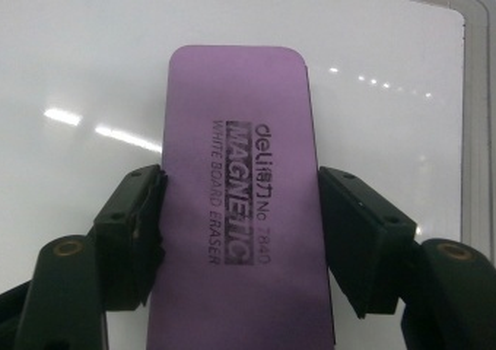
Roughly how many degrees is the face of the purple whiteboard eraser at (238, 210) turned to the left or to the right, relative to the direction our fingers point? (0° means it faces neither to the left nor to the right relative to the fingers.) 3° left
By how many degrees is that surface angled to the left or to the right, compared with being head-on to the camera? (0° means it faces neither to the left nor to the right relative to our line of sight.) 4° right
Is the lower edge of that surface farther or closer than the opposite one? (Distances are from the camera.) closer
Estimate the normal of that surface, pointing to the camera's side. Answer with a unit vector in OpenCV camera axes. x=0.09, y=-0.32, z=-0.94
